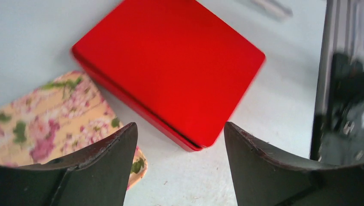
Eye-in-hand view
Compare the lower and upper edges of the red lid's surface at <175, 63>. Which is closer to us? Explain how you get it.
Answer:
Normal (right, down, forward): [0.14, -0.29, -0.95]
Result: lower
